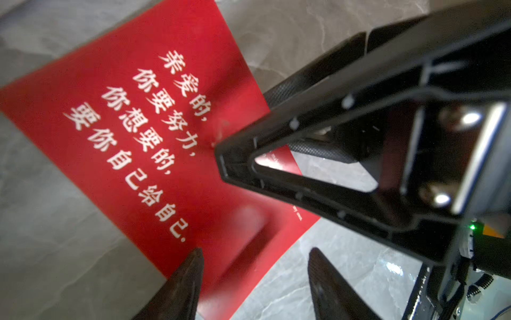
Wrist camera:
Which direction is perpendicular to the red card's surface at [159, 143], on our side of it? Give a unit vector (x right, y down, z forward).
x=0.44, y=0.02, z=-0.90
